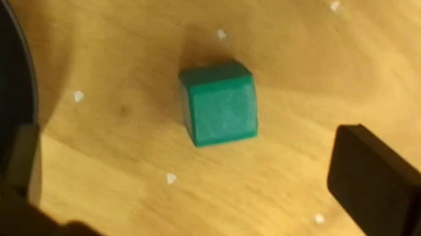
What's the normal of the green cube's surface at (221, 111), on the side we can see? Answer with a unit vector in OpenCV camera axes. x=0.23, y=0.37, z=-0.90
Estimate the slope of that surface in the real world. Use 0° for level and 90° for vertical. 1 deg
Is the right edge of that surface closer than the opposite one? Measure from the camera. No
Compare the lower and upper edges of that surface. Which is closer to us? The upper edge
